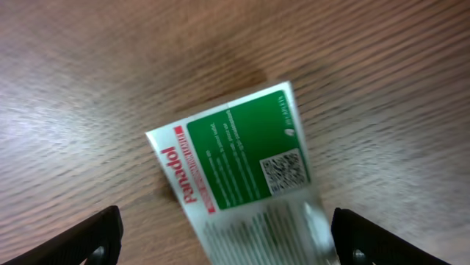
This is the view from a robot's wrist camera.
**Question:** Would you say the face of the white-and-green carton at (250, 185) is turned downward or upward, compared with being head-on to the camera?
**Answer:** Down

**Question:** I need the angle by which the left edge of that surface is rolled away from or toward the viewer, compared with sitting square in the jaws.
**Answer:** 1 degree away

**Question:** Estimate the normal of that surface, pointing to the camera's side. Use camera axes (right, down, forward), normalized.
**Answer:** [-0.02, 0.26, -0.97]

